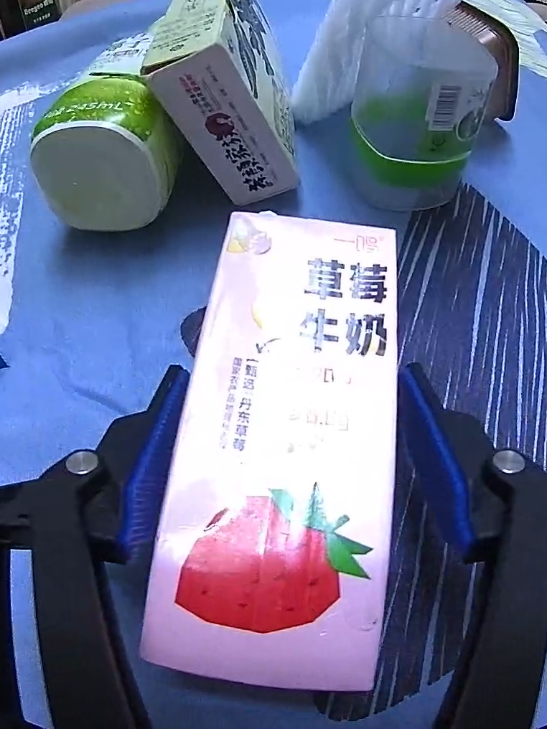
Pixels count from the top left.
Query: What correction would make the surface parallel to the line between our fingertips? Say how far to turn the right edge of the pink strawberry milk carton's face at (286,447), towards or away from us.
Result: turn it 1° away from us
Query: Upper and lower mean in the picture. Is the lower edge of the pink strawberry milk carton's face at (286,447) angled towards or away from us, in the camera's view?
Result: towards
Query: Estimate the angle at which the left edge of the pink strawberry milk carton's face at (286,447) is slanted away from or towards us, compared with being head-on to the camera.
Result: 0°
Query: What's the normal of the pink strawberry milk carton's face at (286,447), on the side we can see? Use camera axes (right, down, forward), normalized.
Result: x=-0.03, y=-0.43, z=-0.90
